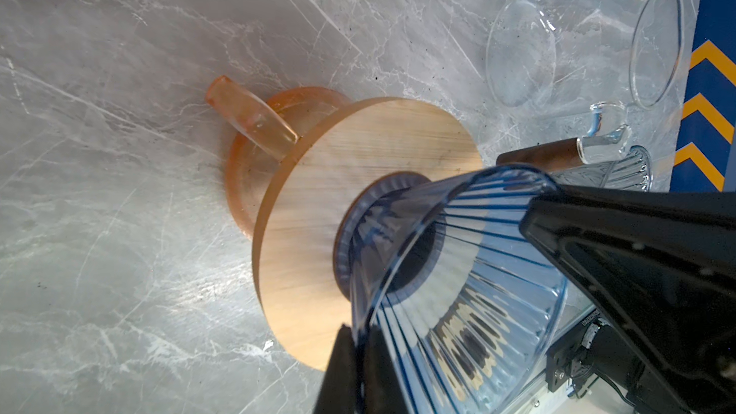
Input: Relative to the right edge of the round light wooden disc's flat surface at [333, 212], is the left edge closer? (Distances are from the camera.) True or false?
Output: True.
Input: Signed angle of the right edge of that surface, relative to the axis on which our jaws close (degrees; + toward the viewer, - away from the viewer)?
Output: -28
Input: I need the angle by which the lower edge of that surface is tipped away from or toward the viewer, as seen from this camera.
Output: Away from the viewer by 22°.
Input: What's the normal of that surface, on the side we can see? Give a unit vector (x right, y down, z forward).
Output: (0.51, 0.32, -0.80)
